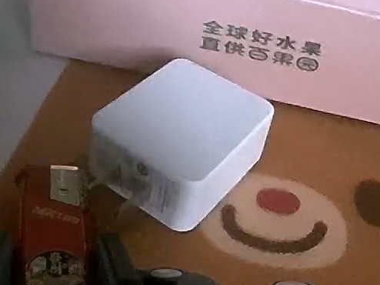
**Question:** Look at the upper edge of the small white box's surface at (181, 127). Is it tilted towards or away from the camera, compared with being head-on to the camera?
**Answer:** Away

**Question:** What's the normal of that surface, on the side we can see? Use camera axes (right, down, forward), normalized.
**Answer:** (0.15, -0.71, -0.68)

